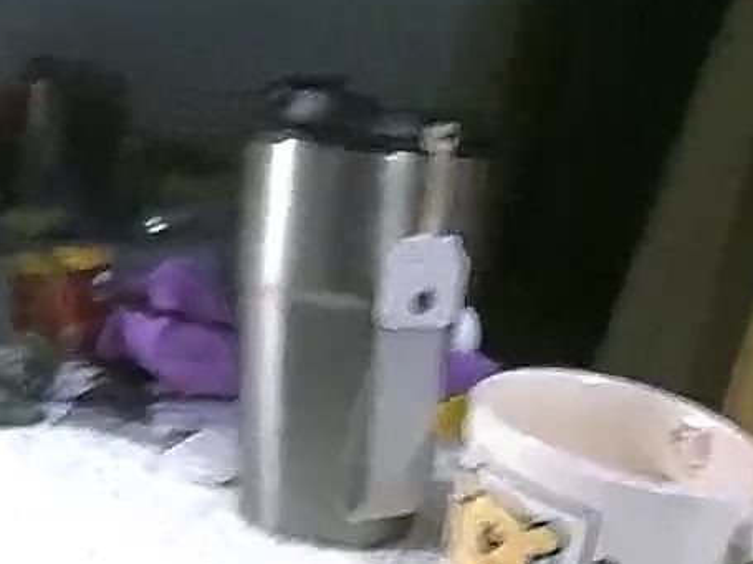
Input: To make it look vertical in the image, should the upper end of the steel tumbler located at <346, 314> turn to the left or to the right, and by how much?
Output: Turn it left by 5°
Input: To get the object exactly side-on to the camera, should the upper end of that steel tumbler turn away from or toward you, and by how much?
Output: Turn it away from me by 15°
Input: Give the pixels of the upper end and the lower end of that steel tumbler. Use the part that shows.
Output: <367, 87> and <326, 545>
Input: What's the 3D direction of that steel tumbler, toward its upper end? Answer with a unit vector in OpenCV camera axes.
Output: x=0.10, y=-0.97, z=-0.21
